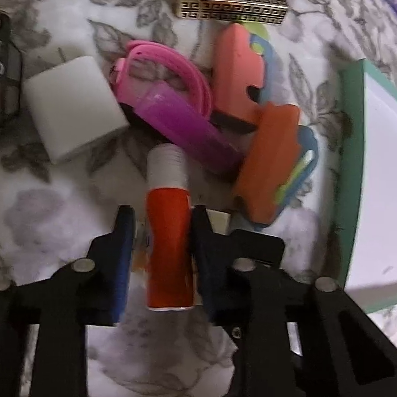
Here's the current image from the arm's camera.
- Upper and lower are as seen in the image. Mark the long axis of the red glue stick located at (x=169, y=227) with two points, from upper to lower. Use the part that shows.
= (x=165, y=144) and (x=173, y=309)
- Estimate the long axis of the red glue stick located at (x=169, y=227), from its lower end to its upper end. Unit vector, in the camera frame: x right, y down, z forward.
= x=-0.09, y=-0.96, z=0.28
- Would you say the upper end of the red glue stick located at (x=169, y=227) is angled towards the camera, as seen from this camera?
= no
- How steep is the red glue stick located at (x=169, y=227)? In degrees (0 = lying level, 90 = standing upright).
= 19 degrees
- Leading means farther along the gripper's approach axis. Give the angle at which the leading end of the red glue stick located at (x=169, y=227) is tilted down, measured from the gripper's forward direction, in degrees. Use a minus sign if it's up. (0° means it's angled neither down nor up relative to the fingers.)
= -46
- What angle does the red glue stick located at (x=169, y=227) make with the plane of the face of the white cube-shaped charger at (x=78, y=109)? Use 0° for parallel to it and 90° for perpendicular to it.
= 18 degrees
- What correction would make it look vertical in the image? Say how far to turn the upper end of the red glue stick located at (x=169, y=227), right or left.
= turn it right by 3 degrees
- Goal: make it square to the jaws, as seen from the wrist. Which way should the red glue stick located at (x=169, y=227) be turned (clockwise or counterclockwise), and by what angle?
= turn it clockwise by 3 degrees
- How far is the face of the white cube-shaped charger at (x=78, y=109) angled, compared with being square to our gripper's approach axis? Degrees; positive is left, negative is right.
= -16
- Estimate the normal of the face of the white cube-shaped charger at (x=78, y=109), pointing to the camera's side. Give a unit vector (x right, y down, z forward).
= x=0.40, y=0.02, z=-0.92
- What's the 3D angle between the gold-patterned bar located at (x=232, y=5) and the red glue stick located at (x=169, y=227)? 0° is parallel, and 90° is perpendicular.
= 90 degrees
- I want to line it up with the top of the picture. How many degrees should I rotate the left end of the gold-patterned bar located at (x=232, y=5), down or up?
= turn it down by 4 degrees
